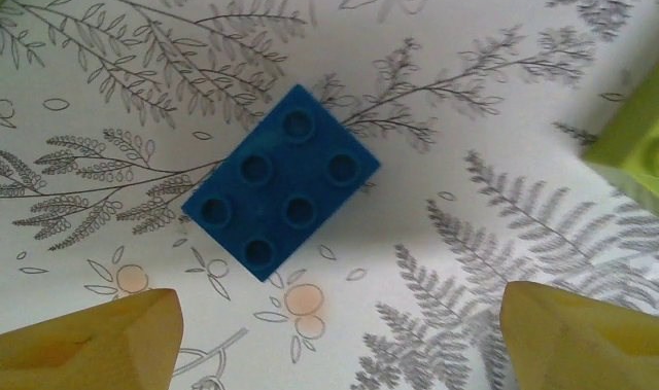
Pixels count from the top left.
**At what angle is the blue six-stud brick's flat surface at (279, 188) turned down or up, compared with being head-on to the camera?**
12 degrees down

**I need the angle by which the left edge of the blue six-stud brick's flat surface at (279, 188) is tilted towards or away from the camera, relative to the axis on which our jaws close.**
0 degrees

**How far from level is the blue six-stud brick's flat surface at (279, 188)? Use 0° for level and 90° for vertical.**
1 degree

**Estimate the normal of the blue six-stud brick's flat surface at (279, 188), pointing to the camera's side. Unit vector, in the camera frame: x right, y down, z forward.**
[-0.02, 0.23, -0.97]

